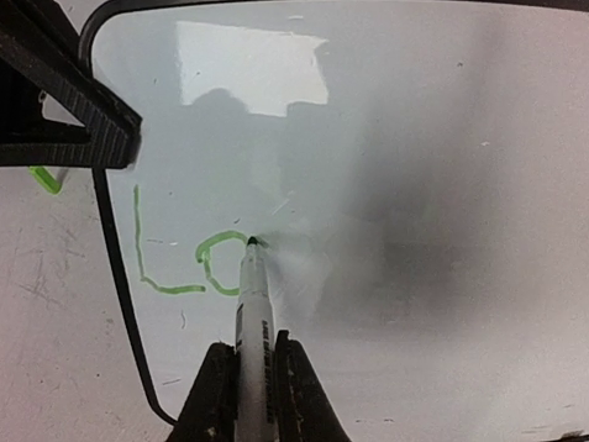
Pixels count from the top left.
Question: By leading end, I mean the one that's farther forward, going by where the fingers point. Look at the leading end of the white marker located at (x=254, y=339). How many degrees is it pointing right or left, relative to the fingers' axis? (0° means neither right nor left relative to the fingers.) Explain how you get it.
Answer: Ends: upper (x=252, y=237); lower (x=257, y=441)
Axis, lower to upper (right, down, forward): x=-0.11, y=-0.36, z=0.93
Fingers: x=-0.09, y=-0.59, z=0.80
Result: 1 degree left

